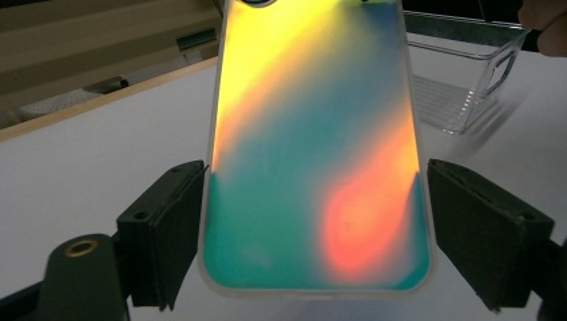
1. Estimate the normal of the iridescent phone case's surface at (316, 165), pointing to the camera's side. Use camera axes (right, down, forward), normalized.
(-0.03, -0.28, -0.96)
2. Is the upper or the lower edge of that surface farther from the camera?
The upper edge
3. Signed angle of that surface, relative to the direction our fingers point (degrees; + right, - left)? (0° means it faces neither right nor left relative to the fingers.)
-2
